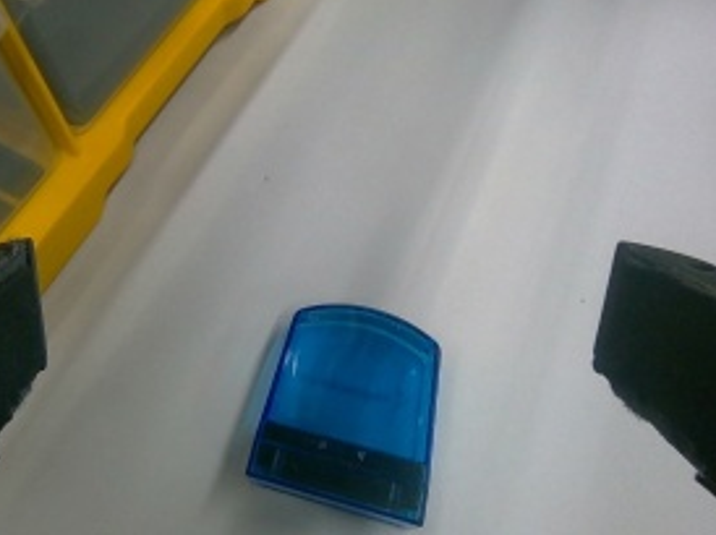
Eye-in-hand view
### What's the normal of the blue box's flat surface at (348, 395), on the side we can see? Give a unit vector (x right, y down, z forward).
(0.09, -0.49, -0.87)

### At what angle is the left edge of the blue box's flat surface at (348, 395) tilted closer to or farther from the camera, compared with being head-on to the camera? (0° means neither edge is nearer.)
5° closer to the camera

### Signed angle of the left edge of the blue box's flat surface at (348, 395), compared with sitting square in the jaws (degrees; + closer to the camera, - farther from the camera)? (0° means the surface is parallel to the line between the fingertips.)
-2

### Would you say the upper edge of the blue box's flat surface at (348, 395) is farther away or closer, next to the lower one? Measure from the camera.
Farther away

